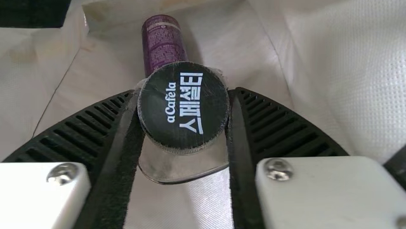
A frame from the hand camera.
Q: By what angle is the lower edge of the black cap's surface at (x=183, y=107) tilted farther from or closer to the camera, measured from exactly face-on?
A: closer to the camera by 2 deg
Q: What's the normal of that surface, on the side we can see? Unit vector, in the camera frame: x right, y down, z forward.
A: [0.04, -0.01, -1.00]
